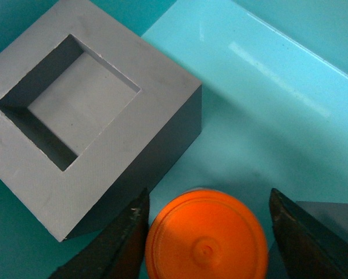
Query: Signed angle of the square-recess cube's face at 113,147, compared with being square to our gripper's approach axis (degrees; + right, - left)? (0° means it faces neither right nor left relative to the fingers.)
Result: -4
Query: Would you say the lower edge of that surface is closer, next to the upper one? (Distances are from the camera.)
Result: Yes
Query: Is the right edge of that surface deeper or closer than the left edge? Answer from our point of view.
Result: Closer
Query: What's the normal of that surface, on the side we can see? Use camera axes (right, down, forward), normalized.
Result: [-0.09, -0.28, -0.96]
